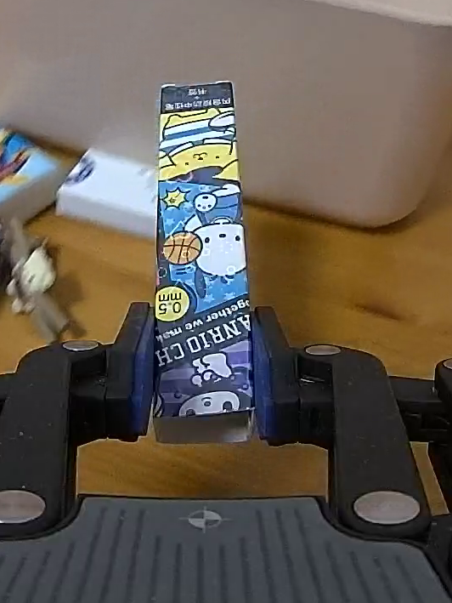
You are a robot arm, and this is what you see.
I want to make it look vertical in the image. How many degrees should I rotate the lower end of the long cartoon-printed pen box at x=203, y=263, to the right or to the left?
Turn it left by 2°
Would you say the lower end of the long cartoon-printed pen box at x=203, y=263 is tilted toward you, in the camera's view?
Yes
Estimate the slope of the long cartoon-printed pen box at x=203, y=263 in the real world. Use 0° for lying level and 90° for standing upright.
8°
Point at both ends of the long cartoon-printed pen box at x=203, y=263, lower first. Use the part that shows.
x=208, y=442 and x=198, y=82
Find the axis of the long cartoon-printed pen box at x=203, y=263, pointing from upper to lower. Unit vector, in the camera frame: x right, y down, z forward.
[0.04, 0.86, -0.50]
